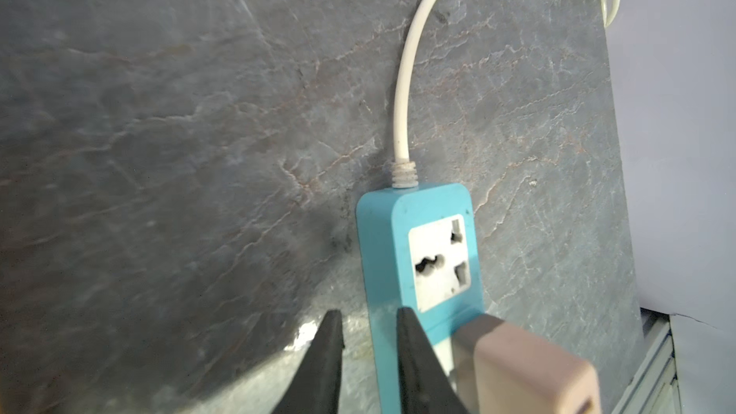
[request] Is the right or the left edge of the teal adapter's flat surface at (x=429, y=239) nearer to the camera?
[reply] the left edge
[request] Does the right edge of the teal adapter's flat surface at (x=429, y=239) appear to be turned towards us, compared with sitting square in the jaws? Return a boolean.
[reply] false
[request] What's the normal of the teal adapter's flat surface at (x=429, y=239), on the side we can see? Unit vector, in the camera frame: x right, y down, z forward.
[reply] [0.50, 0.05, -0.87]
